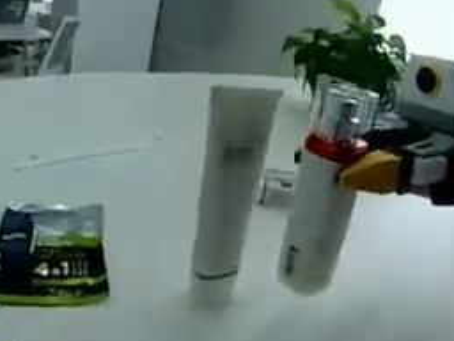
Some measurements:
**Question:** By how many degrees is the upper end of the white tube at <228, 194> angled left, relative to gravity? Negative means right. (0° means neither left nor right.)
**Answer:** 0

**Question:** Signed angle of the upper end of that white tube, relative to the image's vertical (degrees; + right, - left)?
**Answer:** 11

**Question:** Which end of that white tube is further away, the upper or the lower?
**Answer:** Lower

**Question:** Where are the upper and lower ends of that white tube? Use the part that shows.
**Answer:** <250, 85> and <206, 304>

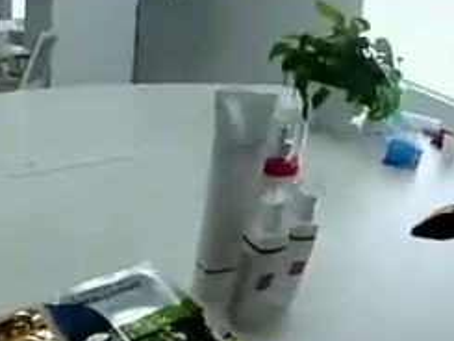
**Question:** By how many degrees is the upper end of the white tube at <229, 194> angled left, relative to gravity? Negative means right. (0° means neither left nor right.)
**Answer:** 0

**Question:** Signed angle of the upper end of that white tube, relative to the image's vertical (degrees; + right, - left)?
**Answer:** 12

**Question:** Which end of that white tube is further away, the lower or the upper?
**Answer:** Lower

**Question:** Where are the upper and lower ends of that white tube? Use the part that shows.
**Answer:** <248, 88> and <205, 300>

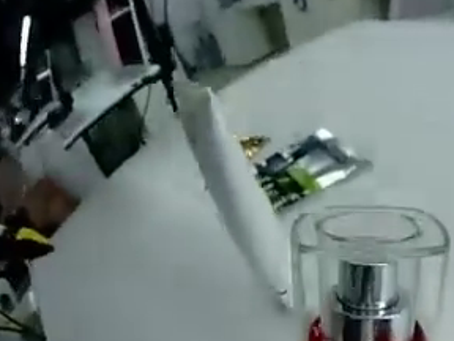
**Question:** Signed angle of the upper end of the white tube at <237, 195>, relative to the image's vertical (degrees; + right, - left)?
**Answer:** -26

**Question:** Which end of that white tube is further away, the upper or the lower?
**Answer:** Lower

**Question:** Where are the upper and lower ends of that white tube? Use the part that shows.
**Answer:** <190, 87> and <292, 301>

